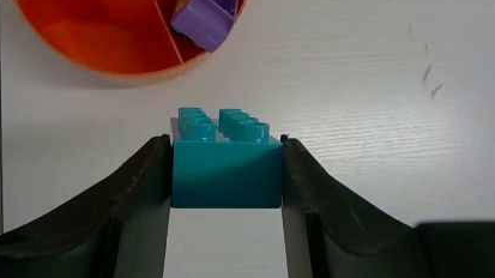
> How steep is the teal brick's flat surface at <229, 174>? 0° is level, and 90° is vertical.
11 degrees
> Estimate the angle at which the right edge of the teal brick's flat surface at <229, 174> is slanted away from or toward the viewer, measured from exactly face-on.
away from the viewer by 5 degrees
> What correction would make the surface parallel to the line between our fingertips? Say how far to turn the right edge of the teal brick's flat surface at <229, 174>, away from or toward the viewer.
turn it toward the viewer by 7 degrees
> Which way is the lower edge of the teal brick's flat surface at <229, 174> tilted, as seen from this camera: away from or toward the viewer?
away from the viewer
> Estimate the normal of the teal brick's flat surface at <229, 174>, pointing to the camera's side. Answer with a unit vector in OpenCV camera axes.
[0.12, 0.18, -0.98]
